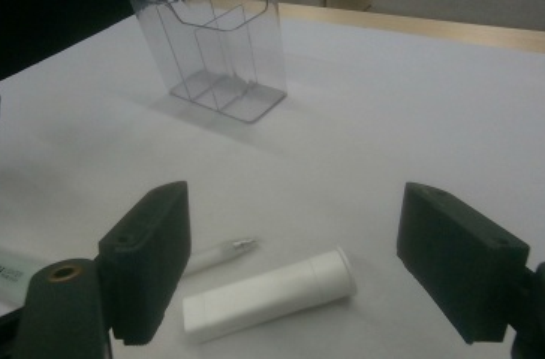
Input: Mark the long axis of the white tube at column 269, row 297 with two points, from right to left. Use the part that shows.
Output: column 352, row 273 and column 183, row 321
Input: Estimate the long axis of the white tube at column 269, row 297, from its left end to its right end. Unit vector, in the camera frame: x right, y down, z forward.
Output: (0.96, -0.26, 0.07)
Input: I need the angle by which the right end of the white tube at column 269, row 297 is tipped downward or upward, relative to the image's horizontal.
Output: Up by 16 degrees.
